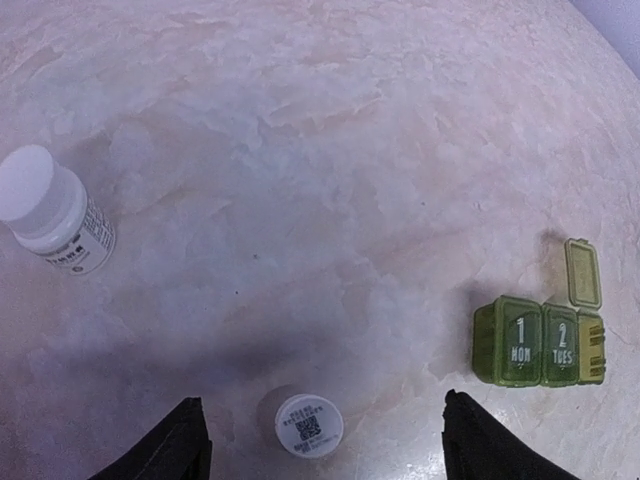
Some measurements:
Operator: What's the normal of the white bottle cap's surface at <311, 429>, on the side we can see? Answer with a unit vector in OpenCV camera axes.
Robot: (0.17, -0.36, -0.92)
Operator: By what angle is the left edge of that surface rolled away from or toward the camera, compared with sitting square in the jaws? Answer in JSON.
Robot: {"direction": "toward", "degrees": 11}
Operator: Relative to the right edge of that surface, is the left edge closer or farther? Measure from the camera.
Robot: closer
